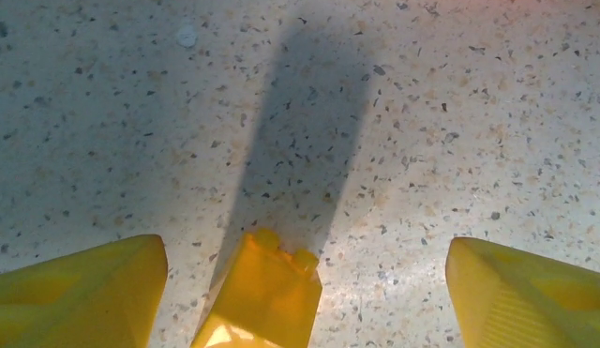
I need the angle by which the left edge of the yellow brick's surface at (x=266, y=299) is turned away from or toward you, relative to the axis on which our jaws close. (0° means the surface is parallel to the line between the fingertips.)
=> 22 deg toward me
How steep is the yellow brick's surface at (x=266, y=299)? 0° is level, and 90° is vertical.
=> 47 deg
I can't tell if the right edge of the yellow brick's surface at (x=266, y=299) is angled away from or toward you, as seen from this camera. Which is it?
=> Away from me
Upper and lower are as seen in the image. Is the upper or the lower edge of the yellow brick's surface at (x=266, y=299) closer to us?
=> The lower edge
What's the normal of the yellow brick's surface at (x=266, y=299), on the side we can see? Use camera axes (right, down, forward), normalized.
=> x=0.36, y=-0.55, z=-0.75
